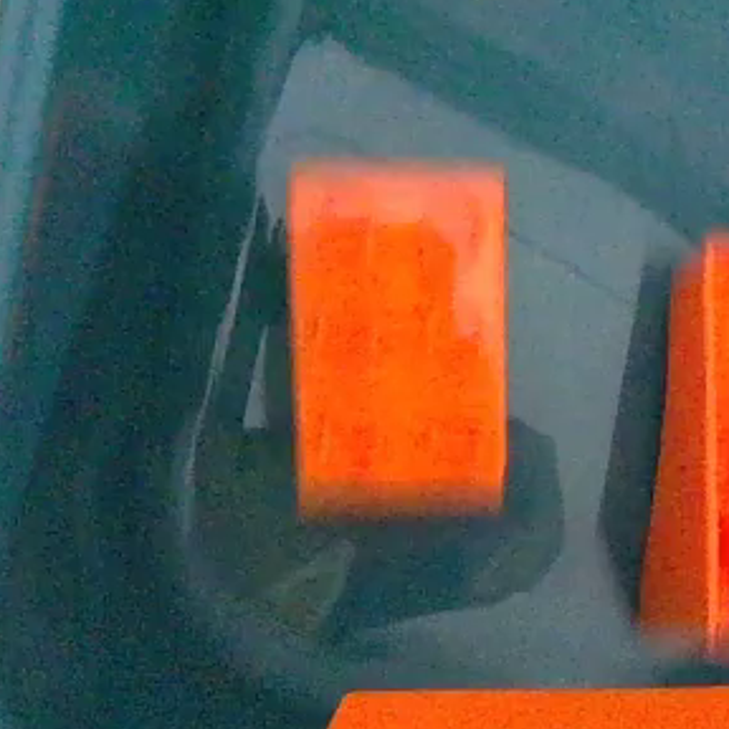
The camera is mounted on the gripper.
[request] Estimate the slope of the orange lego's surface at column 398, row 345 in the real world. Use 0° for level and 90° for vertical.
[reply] 2 degrees.
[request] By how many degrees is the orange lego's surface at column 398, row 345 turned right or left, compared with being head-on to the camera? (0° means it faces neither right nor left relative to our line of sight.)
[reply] Right by 3 degrees.
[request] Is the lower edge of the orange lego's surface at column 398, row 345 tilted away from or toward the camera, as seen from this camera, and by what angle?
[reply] 0 degrees.
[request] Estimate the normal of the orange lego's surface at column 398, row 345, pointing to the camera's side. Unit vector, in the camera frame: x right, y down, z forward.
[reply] [0.02, 0.03, -1.00]
